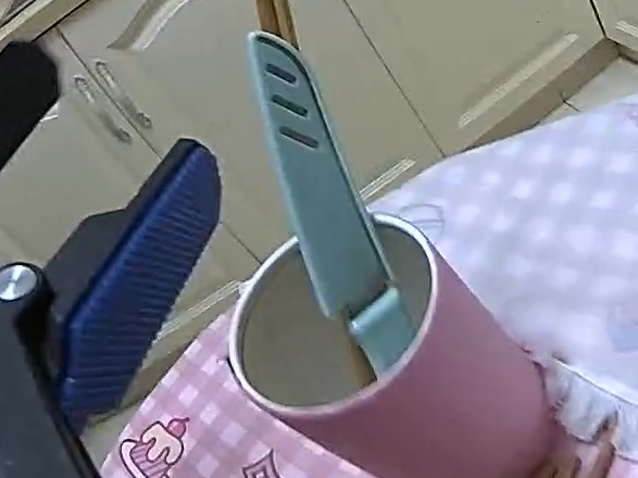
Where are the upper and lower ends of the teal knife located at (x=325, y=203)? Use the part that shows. (x=264, y=30) and (x=397, y=370)
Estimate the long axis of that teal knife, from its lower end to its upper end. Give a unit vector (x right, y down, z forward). x=-0.34, y=-0.91, z=-0.24
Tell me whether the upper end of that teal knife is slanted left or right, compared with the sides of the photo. left
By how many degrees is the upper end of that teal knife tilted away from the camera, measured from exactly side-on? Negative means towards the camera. -12
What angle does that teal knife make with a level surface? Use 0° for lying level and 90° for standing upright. 59 degrees
